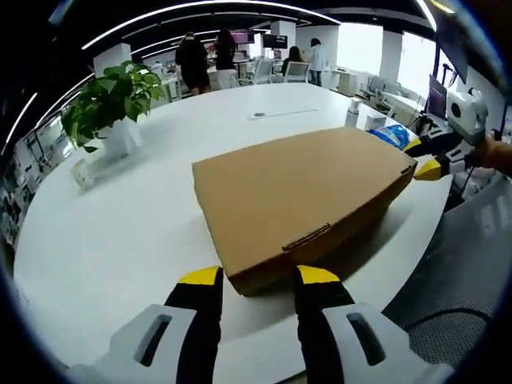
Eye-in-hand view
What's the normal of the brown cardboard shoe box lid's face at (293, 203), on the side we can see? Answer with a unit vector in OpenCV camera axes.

x=-0.08, y=-0.74, z=-0.67

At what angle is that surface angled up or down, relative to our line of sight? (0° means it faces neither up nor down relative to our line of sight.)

Up by 44 deg.

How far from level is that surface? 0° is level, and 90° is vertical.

4 deg.

